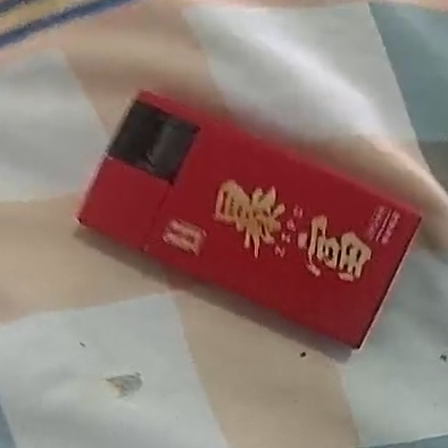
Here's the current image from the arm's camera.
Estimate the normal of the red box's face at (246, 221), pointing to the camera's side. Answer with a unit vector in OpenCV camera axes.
(-0.07, -0.10, -0.99)

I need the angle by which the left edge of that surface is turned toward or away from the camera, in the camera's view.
Away by 2°.

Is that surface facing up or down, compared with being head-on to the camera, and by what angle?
Up by 6°.

